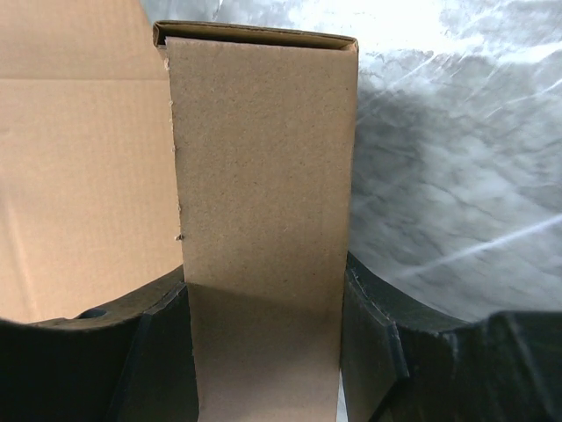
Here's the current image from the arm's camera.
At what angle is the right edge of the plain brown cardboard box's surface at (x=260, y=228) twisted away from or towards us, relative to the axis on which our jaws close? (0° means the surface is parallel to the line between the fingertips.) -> Away by 10°
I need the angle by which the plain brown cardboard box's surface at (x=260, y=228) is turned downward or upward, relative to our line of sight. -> Down by 20°
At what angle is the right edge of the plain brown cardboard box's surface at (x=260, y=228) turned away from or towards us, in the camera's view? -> Away by 6°
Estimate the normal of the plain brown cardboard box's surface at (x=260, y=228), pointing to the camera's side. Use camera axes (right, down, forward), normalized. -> [0.15, 0.29, -0.94]
